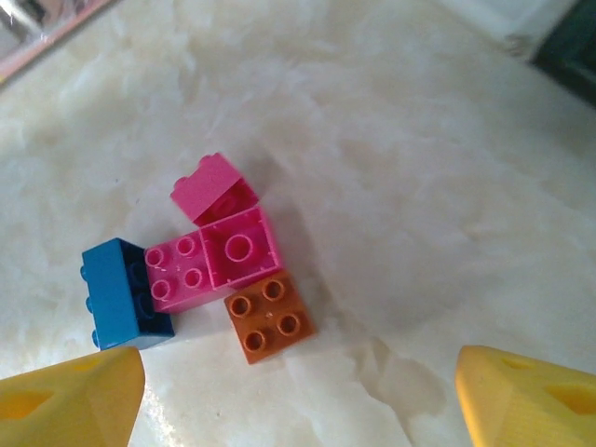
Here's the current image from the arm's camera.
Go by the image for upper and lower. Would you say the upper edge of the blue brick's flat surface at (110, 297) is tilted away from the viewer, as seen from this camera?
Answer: Yes.
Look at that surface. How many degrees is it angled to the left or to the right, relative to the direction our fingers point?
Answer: Left by 13°.
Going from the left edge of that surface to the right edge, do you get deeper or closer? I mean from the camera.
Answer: Closer.
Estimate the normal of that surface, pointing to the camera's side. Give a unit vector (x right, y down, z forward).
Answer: x=-0.16, y=-0.30, z=-0.94
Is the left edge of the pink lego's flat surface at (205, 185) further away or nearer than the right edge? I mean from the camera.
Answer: Further away.
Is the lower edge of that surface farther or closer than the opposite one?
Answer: Closer.
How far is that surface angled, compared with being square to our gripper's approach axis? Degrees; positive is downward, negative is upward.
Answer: -43
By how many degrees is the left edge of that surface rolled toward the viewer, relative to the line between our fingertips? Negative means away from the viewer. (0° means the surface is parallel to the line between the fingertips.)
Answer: -10
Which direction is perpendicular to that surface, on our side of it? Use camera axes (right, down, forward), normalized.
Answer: x=-0.17, y=-0.30, z=-0.94
